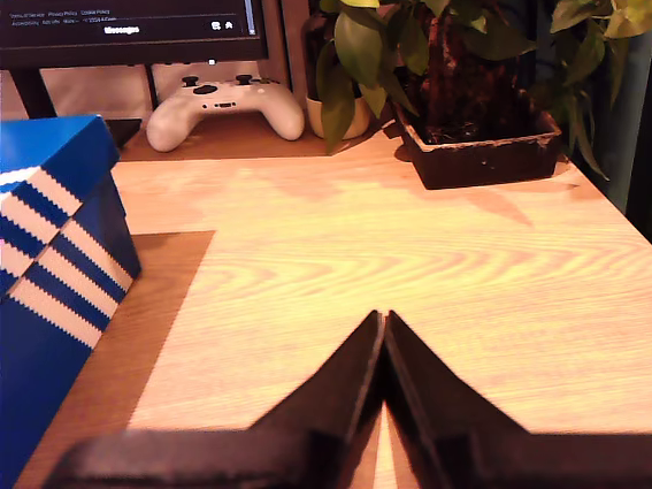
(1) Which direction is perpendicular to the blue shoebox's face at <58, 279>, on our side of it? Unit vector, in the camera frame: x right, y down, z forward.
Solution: x=1.00, y=0.01, z=-0.08
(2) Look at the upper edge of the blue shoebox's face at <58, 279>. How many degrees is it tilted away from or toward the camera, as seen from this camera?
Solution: toward by 5 degrees
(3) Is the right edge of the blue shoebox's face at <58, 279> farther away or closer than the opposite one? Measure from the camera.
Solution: farther away
